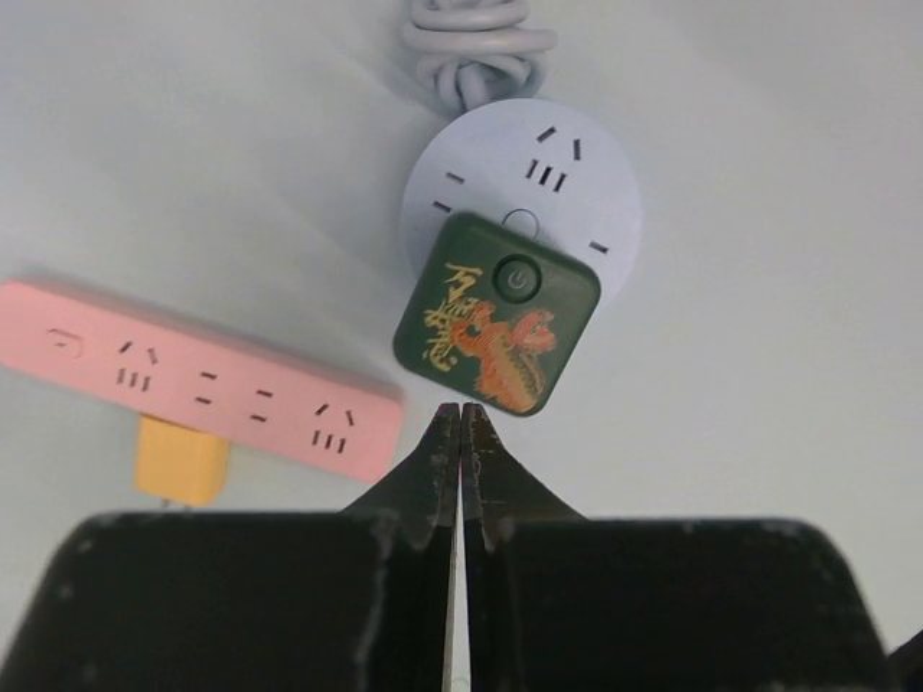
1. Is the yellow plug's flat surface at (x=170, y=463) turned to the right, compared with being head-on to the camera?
no
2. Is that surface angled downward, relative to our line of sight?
yes
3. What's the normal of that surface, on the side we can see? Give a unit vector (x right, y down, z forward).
(-0.08, 0.23, -0.97)
